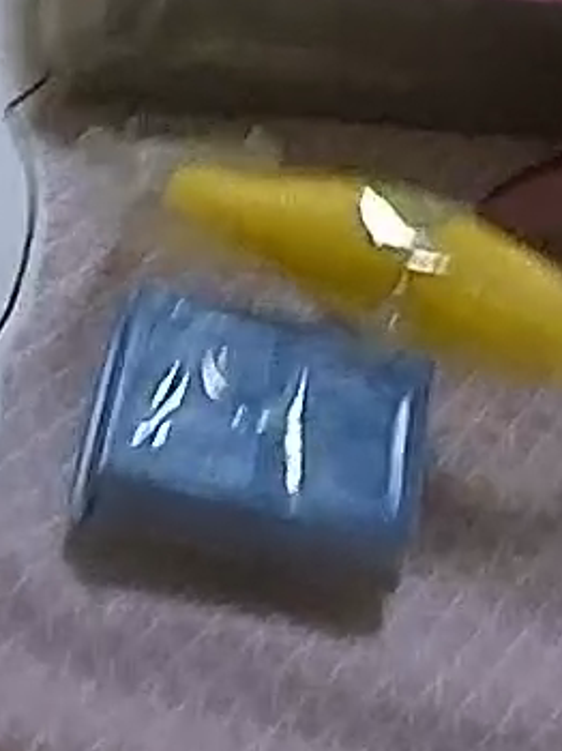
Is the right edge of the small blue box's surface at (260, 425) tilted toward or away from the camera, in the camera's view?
Away
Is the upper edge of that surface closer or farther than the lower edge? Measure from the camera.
Farther
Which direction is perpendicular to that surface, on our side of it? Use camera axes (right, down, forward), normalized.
(0.21, -0.42, -0.88)
